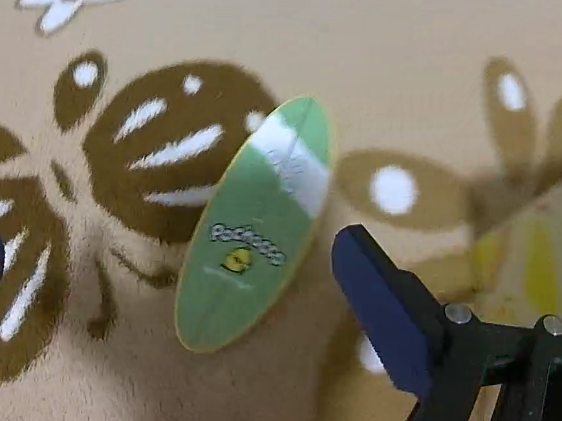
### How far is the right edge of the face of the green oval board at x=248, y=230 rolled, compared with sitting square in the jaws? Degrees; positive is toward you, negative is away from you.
18

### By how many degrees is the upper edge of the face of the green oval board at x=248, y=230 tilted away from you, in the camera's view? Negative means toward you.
14

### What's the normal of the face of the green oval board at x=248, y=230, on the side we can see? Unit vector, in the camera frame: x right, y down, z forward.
x=-0.05, y=-0.29, z=-0.96

